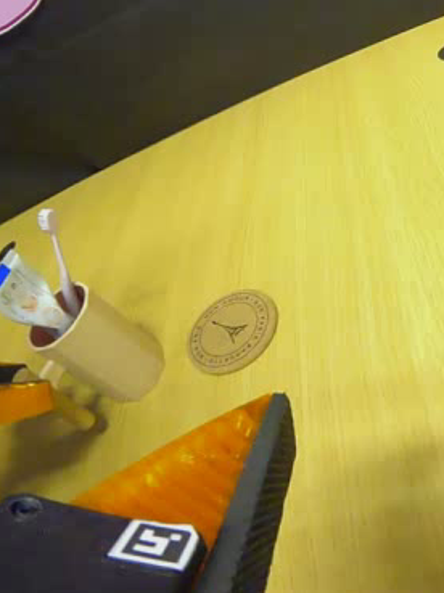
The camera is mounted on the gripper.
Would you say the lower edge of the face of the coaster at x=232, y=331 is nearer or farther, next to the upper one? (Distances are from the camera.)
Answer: nearer
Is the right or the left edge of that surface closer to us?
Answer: right
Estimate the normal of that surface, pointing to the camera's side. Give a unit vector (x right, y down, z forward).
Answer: x=-0.58, y=-0.56, z=-0.59
